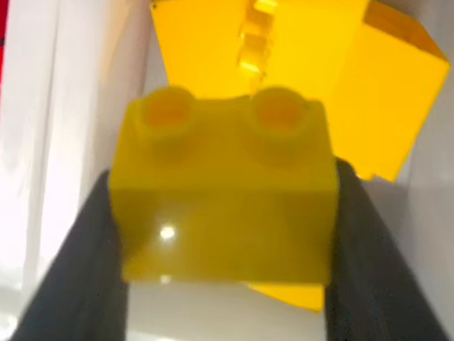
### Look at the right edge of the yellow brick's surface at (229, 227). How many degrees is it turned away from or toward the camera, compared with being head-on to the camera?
0°

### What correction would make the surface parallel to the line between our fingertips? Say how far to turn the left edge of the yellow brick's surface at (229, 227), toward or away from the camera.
turn it toward the camera by 2°

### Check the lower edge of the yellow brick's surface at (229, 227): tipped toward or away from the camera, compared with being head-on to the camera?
away from the camera

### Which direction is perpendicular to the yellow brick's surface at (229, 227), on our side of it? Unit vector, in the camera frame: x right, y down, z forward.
x=0.00, y=0.68, z=-0.73

